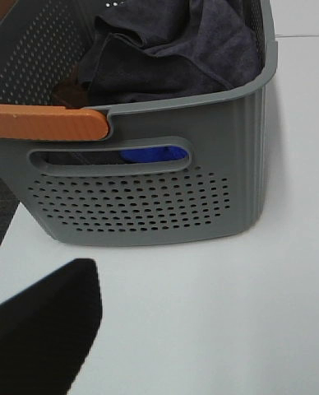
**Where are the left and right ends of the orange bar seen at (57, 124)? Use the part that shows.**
(0, 120) and (109, 128)

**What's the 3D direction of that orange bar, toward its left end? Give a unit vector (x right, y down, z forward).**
x=-0.98, y=-0.07, z=0.20

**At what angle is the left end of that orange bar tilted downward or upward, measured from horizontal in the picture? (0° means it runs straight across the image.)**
Upward by 4°

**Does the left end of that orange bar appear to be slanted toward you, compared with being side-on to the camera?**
Nope

